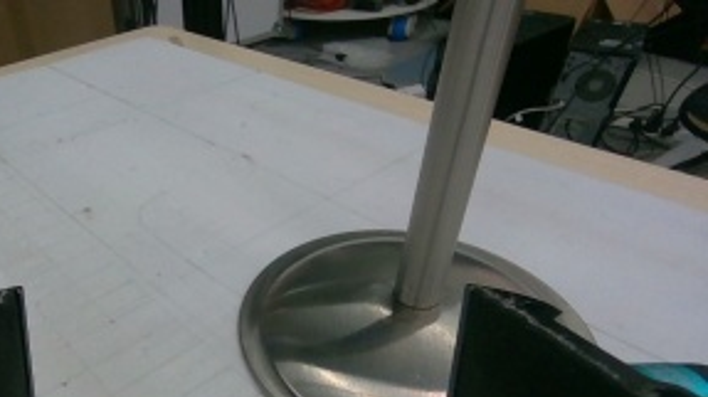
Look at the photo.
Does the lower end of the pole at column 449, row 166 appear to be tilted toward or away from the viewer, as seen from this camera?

away

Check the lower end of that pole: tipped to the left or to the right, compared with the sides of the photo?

left

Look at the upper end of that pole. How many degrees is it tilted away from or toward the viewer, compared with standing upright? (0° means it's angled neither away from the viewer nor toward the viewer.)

3 deg away

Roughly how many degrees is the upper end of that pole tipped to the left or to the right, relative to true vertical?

0 deg

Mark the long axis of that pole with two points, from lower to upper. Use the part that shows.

column 414, row 308 and column 491, row 1

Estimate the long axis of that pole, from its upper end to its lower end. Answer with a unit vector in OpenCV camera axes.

(-0.10, 0.89, 0.45)

